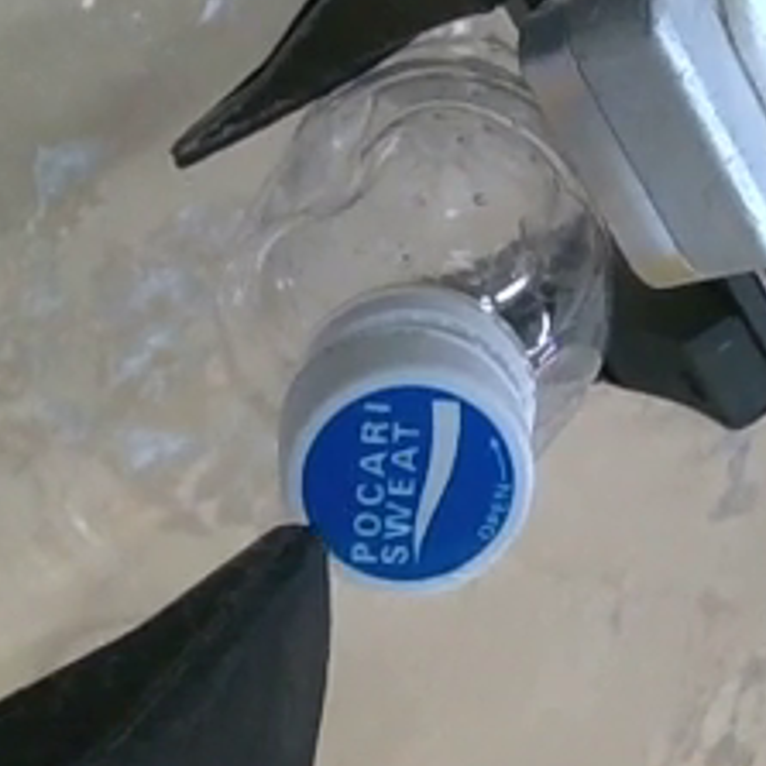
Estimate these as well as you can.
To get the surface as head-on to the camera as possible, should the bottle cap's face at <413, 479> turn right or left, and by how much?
Turn it right by 3 degrees.

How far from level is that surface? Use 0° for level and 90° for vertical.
38 degrees.

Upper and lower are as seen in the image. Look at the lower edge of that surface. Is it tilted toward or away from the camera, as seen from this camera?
Away.

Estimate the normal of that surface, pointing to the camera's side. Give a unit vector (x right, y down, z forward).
(-0.07, 0.15, -0.99)

